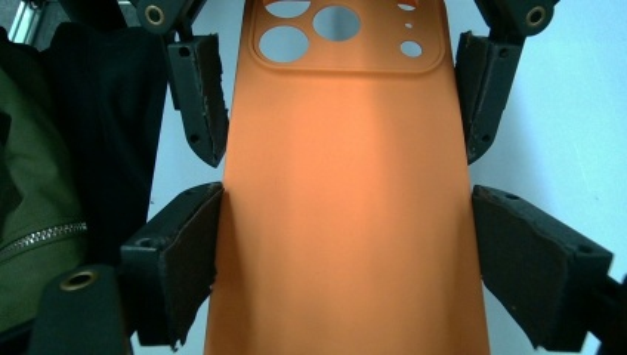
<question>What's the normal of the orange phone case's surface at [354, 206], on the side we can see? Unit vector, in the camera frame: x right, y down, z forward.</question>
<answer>[0.00, -0.27, -0.96]</answer>
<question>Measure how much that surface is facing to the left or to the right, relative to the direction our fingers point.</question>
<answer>0°.</answer>
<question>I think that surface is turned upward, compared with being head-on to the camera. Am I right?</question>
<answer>Yes.</answer>
